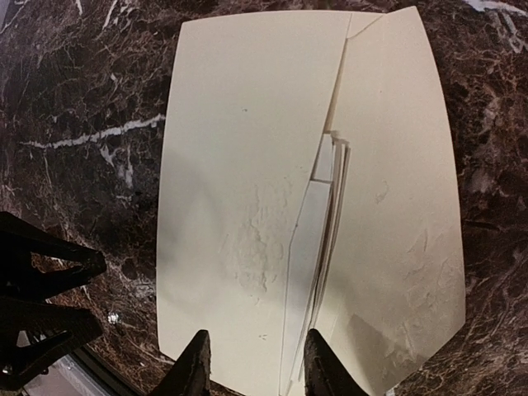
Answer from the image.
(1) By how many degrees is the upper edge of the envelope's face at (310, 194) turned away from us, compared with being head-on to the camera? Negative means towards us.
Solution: -5
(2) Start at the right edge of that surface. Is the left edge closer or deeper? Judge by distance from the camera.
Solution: Deeper.
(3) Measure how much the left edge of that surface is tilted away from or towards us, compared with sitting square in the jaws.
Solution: 23° away from us.
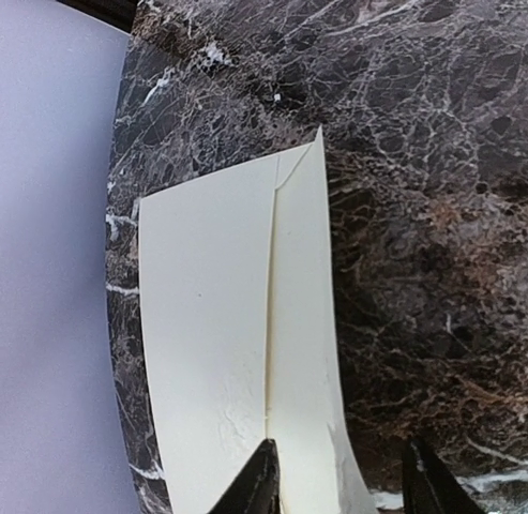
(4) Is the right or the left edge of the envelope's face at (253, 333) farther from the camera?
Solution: The left edge.
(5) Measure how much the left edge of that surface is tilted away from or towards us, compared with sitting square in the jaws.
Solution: 26° away from us.
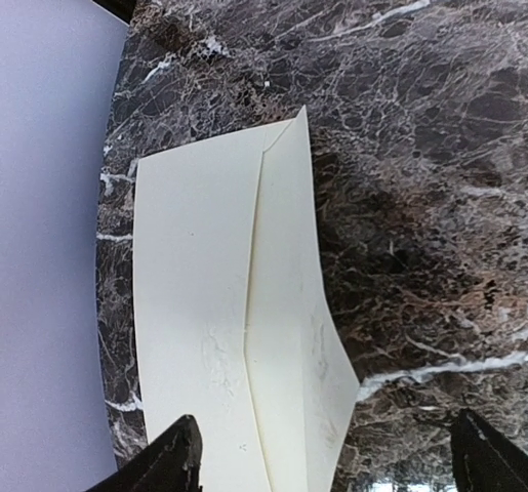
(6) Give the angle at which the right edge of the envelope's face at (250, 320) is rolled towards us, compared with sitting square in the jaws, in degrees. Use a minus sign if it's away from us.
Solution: 17
